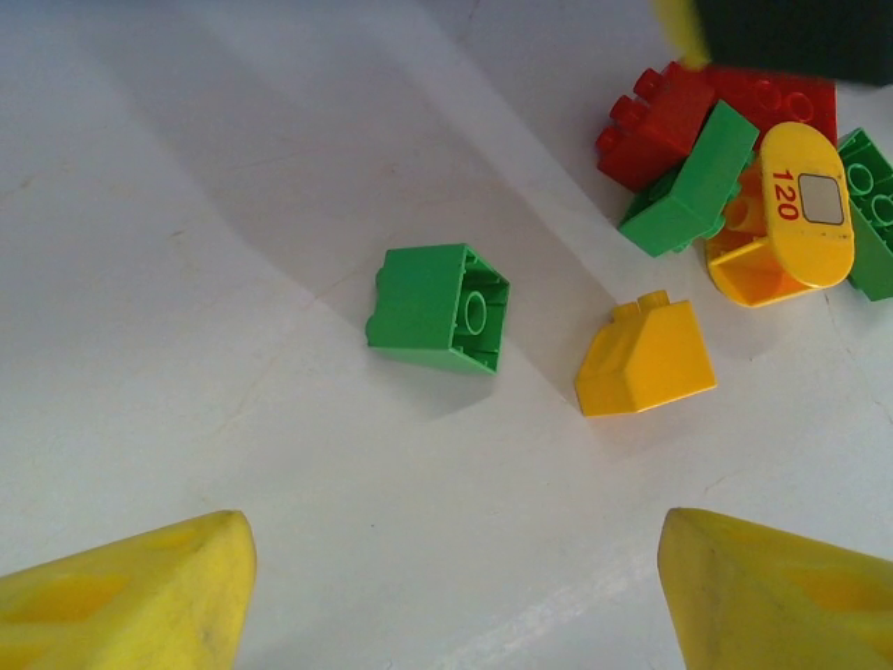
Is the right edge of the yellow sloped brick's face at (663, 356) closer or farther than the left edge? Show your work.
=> Normal (right, down, forward): [0.23, -0.22, -0.95]
Result: farther
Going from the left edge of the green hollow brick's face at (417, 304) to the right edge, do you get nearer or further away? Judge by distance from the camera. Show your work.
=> Normal (right, down, forward): [-0.53, -0.27, -0.81]
Result: nearer
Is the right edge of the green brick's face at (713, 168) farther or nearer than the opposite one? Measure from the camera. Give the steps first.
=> Normal (right, down, forward): [0.24, -0.18, -0.95]
Result: farther
